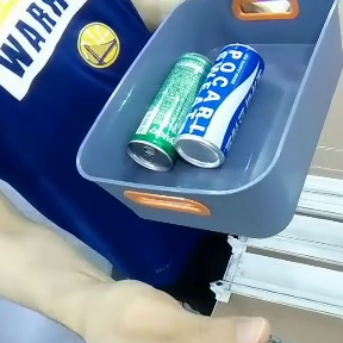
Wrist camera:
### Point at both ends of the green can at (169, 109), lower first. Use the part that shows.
(144, 166) and (197, 53)

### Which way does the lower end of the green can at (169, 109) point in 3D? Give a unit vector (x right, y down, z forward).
x=-0.34, y=0.85, z=-0.41

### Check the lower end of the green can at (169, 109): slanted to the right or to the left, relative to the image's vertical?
Left

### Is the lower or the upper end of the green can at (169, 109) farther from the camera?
Upper

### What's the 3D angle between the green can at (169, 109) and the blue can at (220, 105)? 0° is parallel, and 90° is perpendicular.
2 deg

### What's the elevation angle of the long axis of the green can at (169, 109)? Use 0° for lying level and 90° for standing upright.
1 deg

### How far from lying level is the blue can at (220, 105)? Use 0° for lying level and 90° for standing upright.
1 deg

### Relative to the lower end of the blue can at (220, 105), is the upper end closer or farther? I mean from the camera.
Farther

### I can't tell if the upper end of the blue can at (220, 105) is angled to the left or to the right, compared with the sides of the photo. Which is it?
Right

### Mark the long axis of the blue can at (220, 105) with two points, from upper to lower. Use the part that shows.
(249, 46) and (193, 165)

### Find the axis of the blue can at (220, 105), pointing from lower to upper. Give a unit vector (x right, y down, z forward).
x=0.37, y=-0.85, z=0.39

